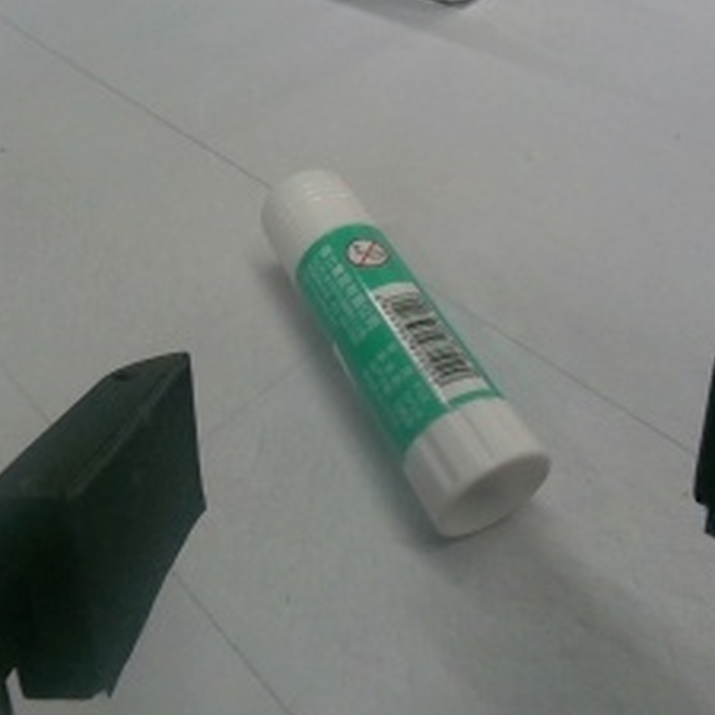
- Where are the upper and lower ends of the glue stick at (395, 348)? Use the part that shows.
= (283, 180) and (507, 516)
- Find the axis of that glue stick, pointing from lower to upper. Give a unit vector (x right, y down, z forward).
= [-0.43, -0.70, 0.58]
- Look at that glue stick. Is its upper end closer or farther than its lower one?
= Farther.
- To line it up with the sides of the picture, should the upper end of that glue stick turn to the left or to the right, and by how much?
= Turn it 34° to the right.
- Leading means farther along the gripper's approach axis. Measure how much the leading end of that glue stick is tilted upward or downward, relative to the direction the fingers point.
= 33° upward.
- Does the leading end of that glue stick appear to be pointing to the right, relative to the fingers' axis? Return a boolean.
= False
